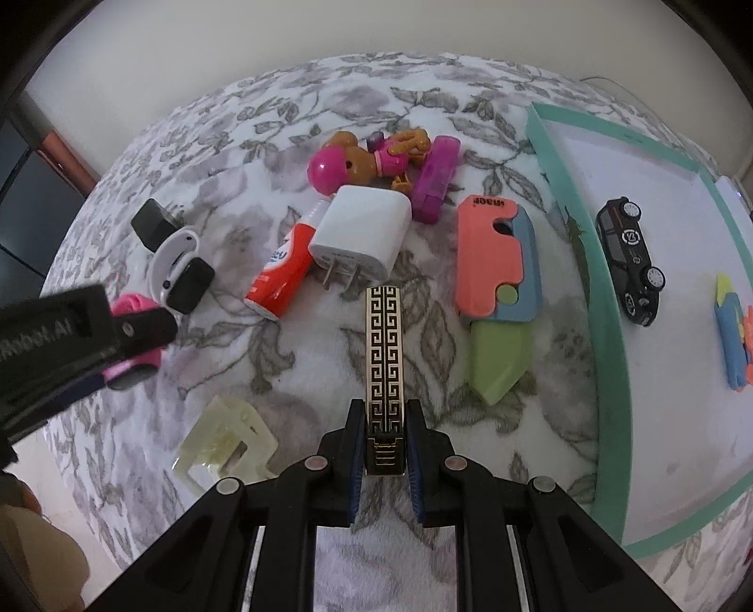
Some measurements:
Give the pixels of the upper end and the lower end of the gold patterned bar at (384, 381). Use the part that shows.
(381, 286) and (388, 476)
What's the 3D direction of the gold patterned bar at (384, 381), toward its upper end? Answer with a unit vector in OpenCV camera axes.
[-0.03, -0.92, 0.39]
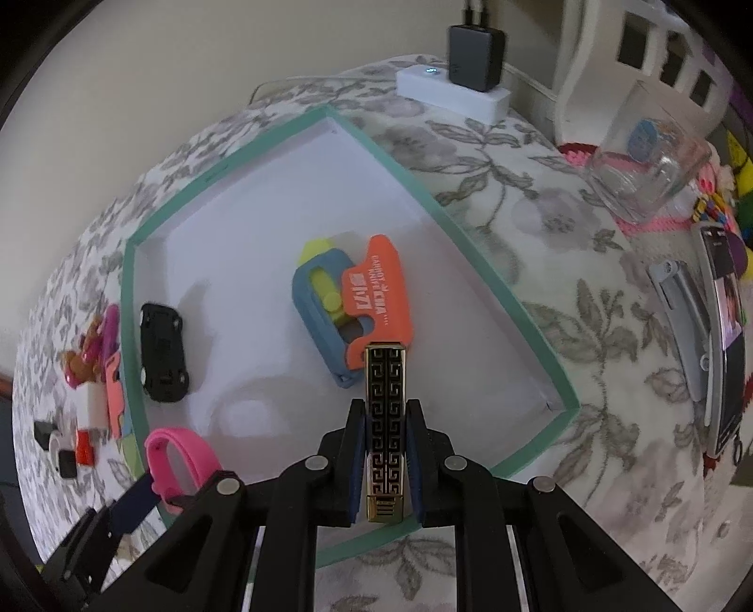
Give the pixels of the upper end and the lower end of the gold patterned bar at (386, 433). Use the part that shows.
(384, 342) and (387, 522)
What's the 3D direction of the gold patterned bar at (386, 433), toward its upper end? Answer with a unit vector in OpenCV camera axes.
[-0.01, -0.98, 0.20]
